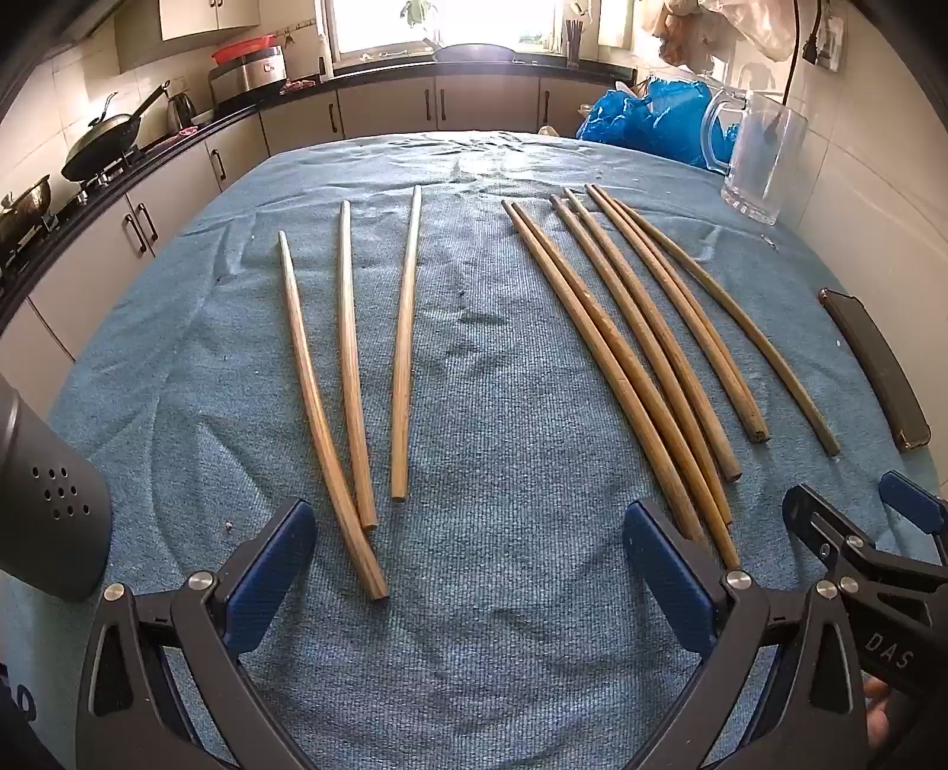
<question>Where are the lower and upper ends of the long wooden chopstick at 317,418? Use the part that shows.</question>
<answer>379,599 and 283,230</answer>
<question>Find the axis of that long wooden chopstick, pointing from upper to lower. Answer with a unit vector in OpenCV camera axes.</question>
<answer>[0.45, 0.72, -0.53]</answer>
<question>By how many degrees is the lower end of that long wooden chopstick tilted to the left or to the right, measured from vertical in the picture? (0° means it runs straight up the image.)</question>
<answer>15 deg right</answer>
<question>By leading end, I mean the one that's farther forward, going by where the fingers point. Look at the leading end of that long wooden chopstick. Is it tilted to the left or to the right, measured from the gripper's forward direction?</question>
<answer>Left</answer>
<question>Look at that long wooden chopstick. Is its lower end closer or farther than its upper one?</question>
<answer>Closer</answer>
